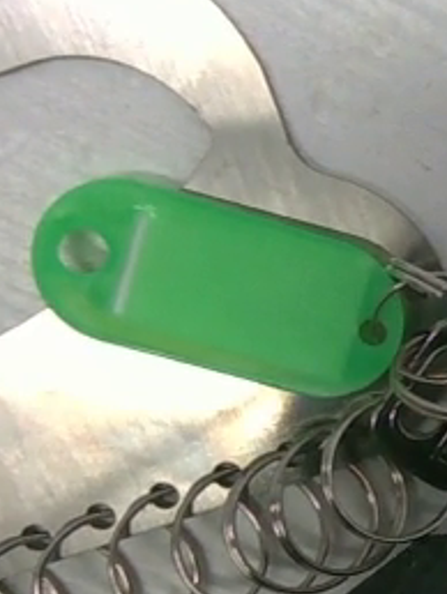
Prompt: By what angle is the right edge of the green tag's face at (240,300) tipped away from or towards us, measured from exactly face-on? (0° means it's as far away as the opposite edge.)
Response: 11 deg towards us

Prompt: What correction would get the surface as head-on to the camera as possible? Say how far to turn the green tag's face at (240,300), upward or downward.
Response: turn it 1 deg downward

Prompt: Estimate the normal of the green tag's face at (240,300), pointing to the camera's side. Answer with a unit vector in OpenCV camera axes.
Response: (-0.20, -0.01, -0.98)

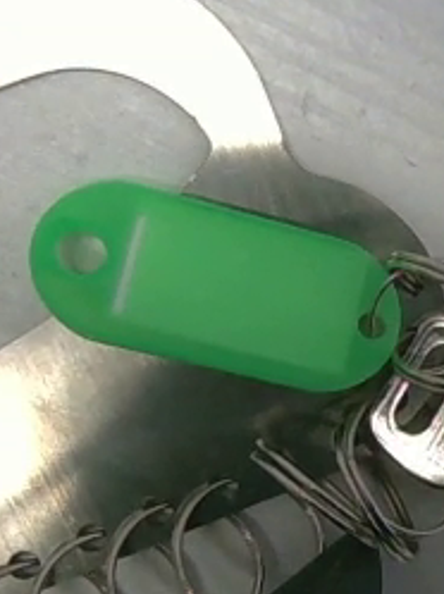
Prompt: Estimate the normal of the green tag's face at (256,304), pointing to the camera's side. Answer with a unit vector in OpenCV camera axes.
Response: (-0.01, -0.09, -1.00)

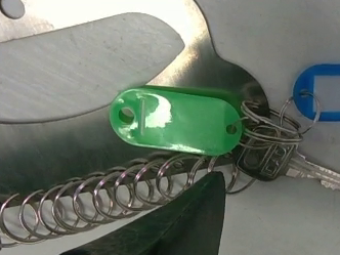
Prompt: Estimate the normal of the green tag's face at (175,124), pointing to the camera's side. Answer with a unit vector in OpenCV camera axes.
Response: (-0.32, 0.33, -0.89)

